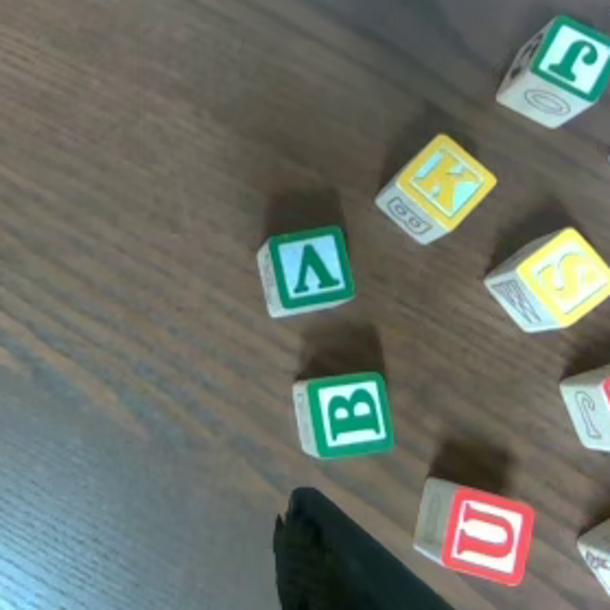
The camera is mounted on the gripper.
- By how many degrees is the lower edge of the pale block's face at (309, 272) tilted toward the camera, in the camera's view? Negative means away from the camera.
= 9
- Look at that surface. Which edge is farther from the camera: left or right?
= right
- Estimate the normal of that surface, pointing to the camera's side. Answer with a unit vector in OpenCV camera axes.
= x=0.21, y=-0.11, z=-0.97
